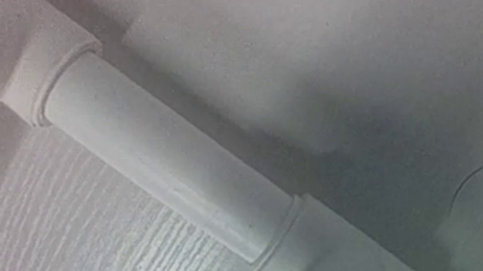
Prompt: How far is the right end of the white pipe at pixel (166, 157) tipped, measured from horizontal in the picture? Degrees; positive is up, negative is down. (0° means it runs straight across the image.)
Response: -36

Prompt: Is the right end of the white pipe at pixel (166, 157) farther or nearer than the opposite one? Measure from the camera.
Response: Nearer

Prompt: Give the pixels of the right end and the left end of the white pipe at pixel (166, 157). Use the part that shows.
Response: (275, 234) and (59, 78)

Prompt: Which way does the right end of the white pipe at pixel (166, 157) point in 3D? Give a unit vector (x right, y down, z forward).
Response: [0.80, 0.59, -0.08]

